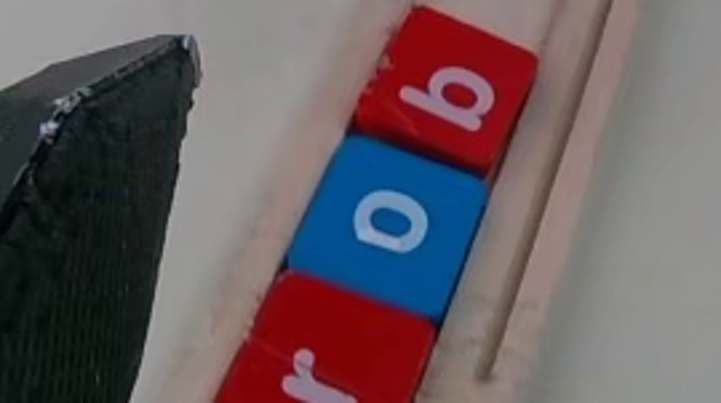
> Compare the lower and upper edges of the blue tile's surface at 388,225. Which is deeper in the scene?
Upper
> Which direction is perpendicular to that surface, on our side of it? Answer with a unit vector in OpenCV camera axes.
[0.01, -0.46, -0.89]
